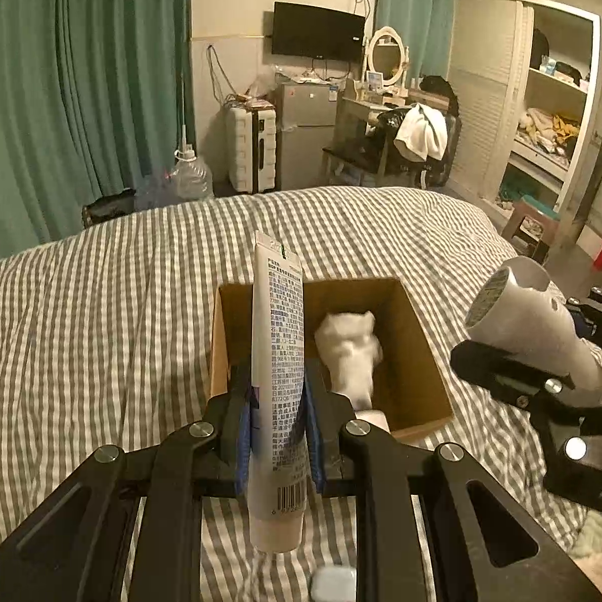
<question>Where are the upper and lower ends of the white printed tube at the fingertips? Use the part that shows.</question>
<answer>(280, 232) and (276, 552)</answer>
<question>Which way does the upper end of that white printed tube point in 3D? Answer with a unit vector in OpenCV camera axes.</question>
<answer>(-0.01, -0.97, 0.24)</answer>
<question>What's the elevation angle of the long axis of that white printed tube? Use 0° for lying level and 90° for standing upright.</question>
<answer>26°</answer>
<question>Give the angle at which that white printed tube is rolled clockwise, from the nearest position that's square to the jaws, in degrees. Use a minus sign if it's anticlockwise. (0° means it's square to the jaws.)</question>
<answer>1</answer>
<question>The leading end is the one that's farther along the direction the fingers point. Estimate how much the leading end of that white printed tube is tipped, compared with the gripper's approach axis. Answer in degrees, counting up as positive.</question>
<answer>59</answer>
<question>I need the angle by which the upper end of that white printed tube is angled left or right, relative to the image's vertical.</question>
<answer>right by 1°</answer>
